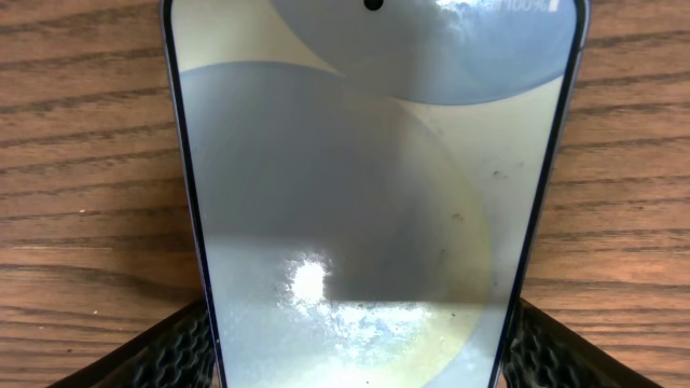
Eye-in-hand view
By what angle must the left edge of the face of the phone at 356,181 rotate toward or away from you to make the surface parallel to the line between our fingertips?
Turn it 1° toward me.

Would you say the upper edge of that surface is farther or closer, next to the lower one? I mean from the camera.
Closer.

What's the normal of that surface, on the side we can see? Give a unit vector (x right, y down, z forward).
(-0.03, 0.38, -0.92)

